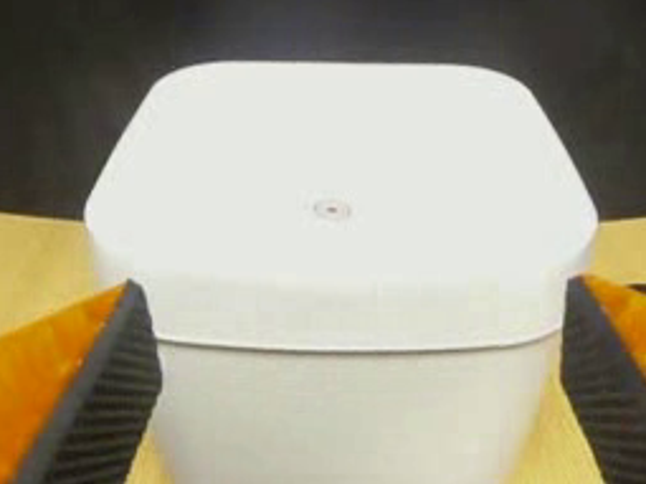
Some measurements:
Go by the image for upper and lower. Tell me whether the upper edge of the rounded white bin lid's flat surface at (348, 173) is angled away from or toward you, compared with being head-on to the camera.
Away from me
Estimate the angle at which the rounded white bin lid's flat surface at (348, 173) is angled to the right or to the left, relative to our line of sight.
3 degrees to the right
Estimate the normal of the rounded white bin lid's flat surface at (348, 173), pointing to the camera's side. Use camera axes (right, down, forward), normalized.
[0.02, -0.79, -0.61]
